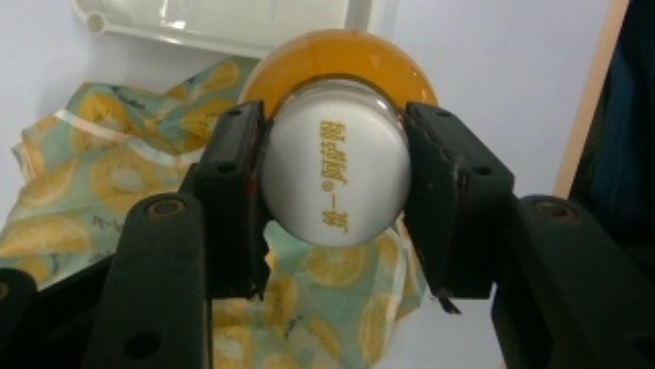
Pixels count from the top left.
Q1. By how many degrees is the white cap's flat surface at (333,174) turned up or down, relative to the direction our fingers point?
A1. Up by 5°

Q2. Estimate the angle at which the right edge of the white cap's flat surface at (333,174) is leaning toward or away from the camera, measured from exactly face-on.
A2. Away from the camera by 1°

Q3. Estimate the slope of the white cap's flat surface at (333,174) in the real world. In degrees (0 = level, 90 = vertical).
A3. 2°

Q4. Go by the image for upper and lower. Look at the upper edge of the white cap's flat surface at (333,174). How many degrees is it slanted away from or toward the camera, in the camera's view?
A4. Toward the camera by 18°

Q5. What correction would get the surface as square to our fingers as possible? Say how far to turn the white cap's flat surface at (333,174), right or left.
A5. Turn it right by 4°

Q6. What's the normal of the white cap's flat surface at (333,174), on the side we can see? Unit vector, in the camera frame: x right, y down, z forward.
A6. (0.00, 0.34, -0.94)

